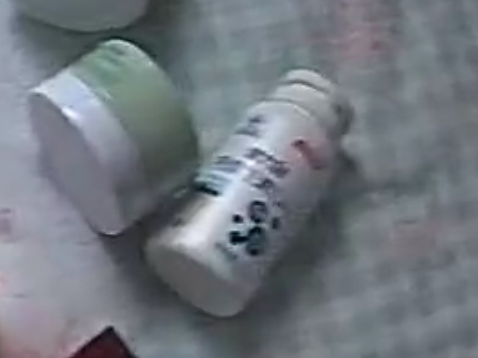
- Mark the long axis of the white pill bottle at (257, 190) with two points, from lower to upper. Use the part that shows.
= (183, 299) and (326, 78)
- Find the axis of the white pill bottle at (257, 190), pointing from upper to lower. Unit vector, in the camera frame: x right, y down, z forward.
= x=-0.50, y=0.73, z=-0.46
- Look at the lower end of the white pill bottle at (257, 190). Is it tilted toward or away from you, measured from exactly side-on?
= toward
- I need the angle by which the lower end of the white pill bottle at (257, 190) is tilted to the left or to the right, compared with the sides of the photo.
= 33 degrees left
